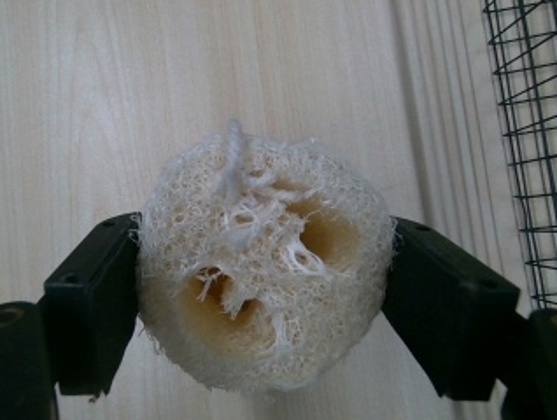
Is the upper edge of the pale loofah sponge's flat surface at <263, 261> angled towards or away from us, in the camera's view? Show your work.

Normal (right, down, forward): x=0.16, y=0.16, z=-0.97
Result: towards

